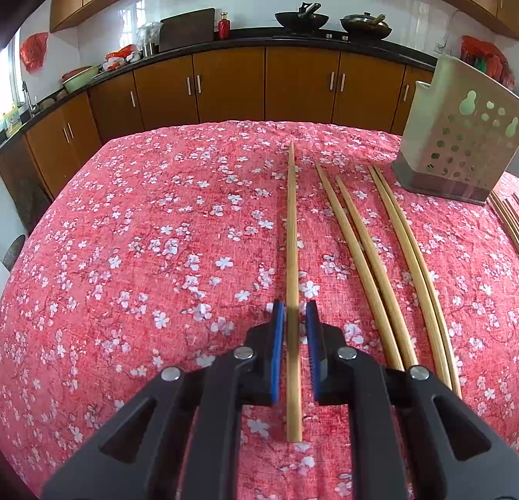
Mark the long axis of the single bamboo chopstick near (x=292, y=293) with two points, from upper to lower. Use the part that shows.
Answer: (x=291, y=142) and (x=294, y=442)
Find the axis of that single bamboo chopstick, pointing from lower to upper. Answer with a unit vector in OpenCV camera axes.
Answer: [0.08, -0.78, 0.63]
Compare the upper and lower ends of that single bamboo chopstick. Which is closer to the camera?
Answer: Lower
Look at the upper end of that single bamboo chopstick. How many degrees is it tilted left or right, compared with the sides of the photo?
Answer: 0 degrees
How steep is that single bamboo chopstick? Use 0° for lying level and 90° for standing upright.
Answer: 0 degrees
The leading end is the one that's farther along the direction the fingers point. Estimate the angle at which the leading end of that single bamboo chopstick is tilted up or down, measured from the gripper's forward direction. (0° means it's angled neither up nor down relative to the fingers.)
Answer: 36 degrees up
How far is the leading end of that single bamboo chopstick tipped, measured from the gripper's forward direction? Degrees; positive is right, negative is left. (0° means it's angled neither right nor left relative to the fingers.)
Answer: -1
